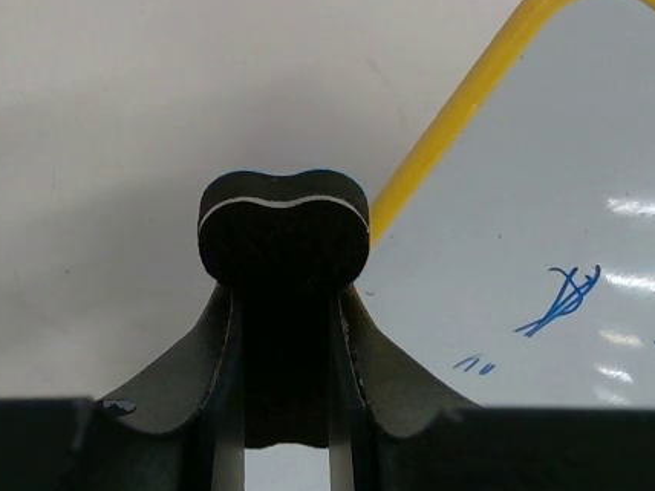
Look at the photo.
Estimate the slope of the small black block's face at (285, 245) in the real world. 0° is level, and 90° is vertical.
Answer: 36 degrees.
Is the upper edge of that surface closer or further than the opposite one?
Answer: Closer.
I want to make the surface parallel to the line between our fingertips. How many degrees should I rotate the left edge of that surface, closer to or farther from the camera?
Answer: Turn it closer to the camera by 2 degrees.
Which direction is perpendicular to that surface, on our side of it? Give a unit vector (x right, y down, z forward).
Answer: (0.00, 0.40, -0.91)
